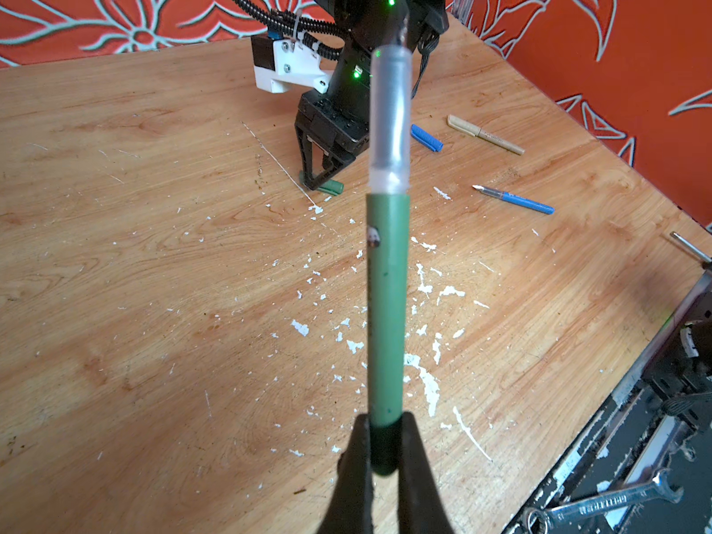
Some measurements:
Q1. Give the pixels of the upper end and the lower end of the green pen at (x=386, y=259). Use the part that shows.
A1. (x=389, y=44) and (x=385, y=474)

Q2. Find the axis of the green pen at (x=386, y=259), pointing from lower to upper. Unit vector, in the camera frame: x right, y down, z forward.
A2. (0.00, -0.99, -0.15)

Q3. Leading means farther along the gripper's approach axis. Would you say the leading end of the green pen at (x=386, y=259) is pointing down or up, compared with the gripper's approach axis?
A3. Up

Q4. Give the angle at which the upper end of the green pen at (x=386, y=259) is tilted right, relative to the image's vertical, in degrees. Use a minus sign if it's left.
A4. 1

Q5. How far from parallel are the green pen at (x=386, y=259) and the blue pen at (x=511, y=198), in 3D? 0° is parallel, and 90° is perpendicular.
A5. 74°

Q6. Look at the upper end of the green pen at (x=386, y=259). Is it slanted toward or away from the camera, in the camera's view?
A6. Toward

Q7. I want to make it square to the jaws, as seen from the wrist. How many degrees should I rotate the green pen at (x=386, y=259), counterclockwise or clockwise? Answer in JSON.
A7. {"turn": "counterclockwise", "degrees": 1}

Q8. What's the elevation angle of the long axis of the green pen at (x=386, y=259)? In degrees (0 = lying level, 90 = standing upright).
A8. 38°

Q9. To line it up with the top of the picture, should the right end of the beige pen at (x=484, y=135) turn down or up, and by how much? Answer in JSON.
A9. {"turn": "up", "degrees": 24}

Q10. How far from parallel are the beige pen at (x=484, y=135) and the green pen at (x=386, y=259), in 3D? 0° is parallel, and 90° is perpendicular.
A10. 68°

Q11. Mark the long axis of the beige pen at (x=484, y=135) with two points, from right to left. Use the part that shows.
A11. (x=524, y=152) and (x=447, y=118)

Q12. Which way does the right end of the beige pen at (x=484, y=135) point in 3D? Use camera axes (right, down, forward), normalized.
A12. (0.92, 0.39, -0.08)

